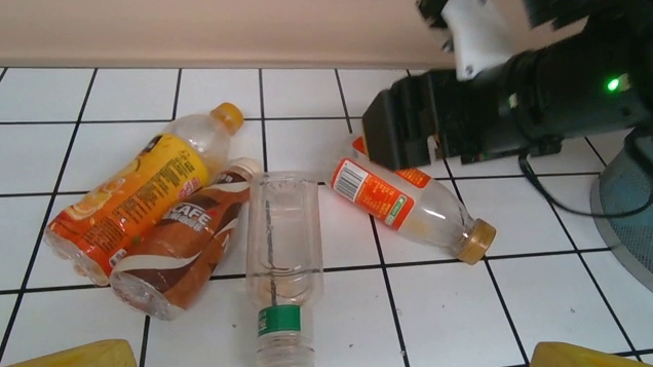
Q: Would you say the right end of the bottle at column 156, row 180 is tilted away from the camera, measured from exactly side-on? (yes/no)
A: Yes
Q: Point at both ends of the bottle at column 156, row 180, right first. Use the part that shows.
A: column 237, row 108 and column 65, row 261
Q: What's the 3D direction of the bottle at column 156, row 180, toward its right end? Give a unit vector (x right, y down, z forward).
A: x=0.44, y=-0.62, z=0.65
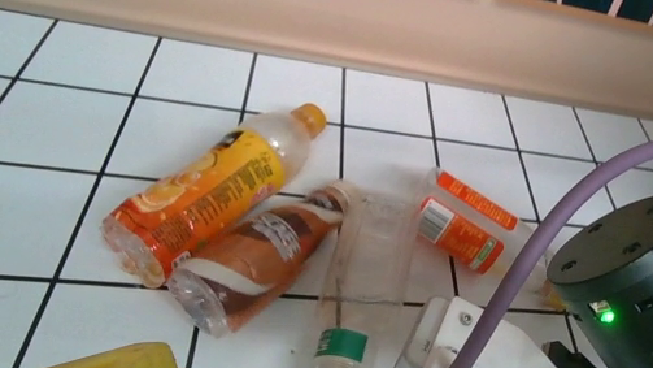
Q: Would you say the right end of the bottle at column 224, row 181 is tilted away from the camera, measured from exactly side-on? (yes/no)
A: Yes
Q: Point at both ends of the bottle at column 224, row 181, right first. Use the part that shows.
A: column 319, row 109 and column 117, row 262
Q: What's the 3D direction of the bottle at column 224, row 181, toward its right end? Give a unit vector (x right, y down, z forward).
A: x=0.57, y=-0.54, z=0.61
